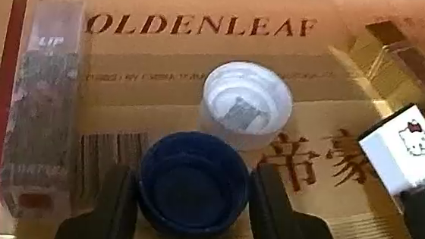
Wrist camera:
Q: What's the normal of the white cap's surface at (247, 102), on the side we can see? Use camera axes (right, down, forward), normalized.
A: (0.19, -0.45, -0.88)
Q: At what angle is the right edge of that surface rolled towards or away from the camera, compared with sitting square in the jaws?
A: Away from the camera by 8 deg
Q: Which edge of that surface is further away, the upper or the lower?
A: The upper edge
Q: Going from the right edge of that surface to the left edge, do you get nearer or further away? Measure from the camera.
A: Nearer
